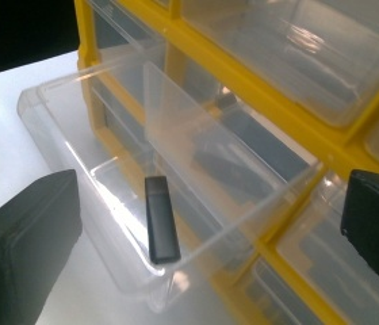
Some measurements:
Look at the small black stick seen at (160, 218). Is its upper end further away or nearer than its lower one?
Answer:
further away
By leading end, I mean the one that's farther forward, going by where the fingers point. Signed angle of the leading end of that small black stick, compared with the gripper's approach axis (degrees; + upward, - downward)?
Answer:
36
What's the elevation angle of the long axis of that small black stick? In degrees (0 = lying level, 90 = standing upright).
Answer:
2 deg
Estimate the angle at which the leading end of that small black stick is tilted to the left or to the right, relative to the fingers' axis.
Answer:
11 deg left
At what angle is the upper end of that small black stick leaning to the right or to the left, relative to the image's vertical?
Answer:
7 deg left
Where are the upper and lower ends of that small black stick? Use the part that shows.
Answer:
(155, 175) and (166, 263)
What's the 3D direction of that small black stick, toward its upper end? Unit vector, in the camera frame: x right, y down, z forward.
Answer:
(-0.17, -0.80, 0.57)
